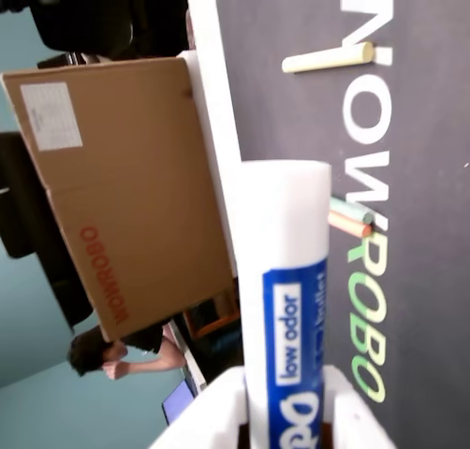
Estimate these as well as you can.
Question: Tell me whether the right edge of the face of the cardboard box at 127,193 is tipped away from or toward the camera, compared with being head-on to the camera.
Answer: Away

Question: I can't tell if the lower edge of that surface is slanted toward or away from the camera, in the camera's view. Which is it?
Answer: Away

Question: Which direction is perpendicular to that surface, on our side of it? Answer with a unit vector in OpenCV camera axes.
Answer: (0.41, 0.27, -0.87)

